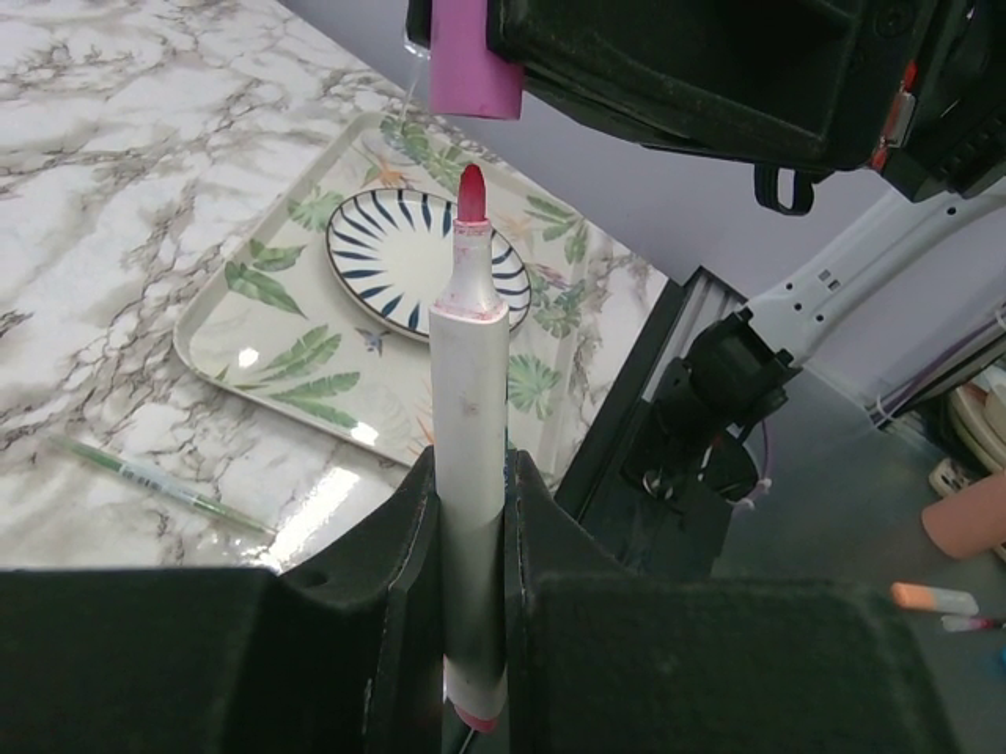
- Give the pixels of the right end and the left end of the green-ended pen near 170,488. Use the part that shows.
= 274,535 and 51,435
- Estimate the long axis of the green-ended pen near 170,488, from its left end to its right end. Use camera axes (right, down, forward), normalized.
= (0.87, 0.46, 0.19)
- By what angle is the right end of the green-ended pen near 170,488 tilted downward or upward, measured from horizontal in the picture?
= downward by 24 degrees
